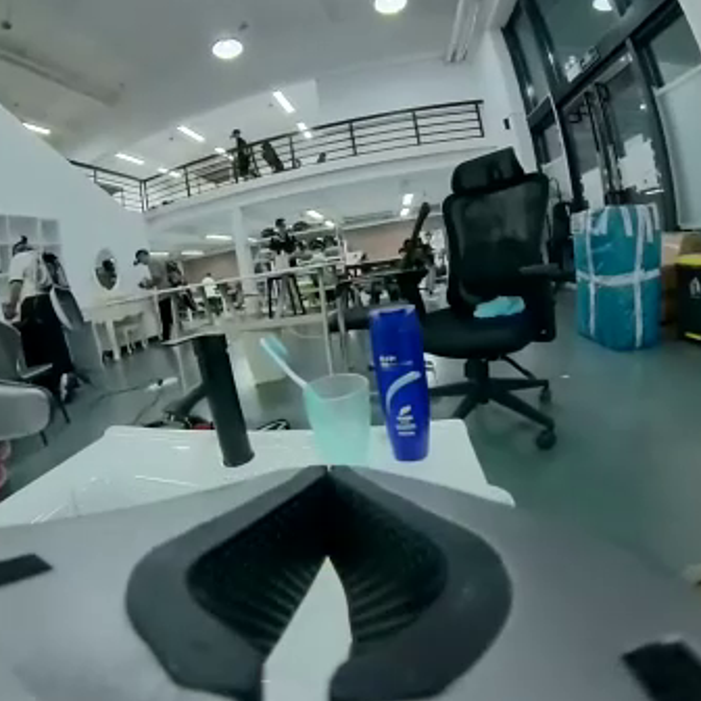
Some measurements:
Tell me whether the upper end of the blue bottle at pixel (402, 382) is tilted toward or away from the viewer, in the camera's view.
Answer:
toward
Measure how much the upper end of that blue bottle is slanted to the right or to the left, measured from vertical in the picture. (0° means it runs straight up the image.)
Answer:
7° left
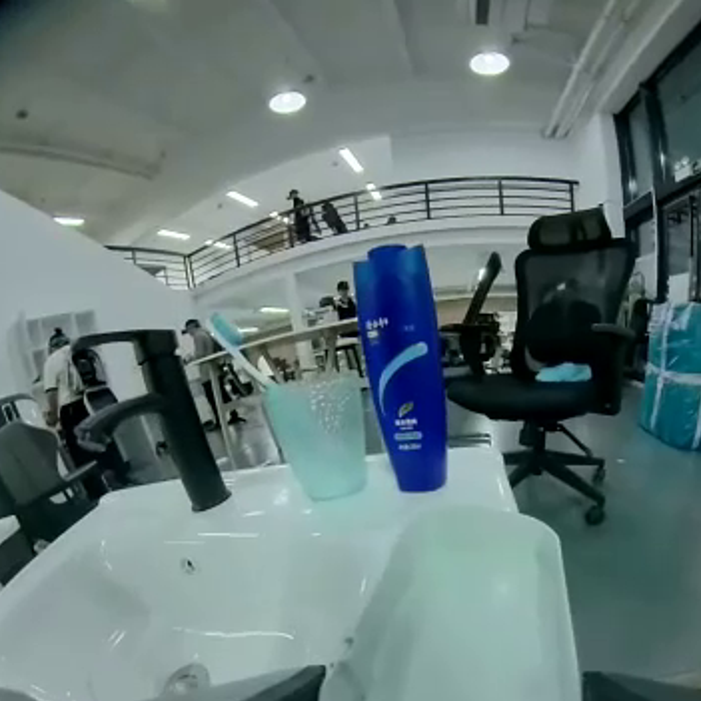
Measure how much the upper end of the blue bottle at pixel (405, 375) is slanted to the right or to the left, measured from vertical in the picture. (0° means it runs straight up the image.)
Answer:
9° left
